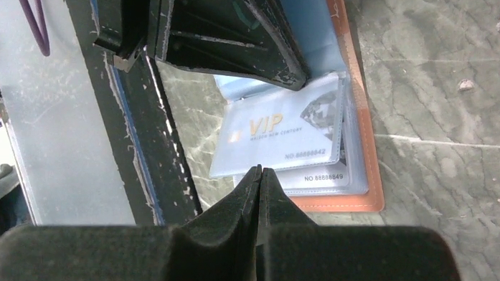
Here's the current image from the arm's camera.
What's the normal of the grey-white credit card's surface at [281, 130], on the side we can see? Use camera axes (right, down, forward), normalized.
(-0.66, -0.36, -0.66)
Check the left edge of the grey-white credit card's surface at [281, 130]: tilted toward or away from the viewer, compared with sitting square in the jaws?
Away from the viewer
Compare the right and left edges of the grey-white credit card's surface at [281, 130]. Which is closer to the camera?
The right edge
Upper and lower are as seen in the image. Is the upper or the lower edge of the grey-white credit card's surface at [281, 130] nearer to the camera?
The lower edge
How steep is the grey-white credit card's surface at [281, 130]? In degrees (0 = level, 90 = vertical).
32 deg
